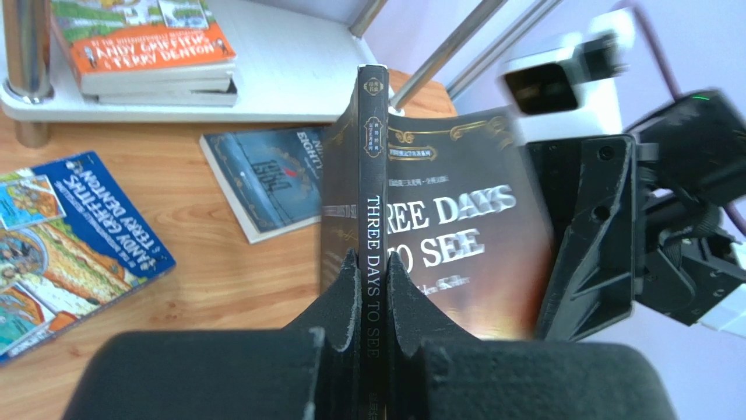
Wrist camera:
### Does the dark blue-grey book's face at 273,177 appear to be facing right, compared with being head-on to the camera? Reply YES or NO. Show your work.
Normal (right, down, forward): (0.53, -0.55, -0.65)
Result: YES

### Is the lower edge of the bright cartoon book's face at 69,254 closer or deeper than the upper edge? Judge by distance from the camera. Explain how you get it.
Normal (right, down, forward): (0.61, -0.41, -0.68)
Result: Closer.

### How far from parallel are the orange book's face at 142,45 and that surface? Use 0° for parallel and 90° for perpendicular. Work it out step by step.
Normal (right, down, forward): (0.43, -0.35, -0.83)
Other normal: (0.61, -0.41, -0.68)
Result: 14 degrees.

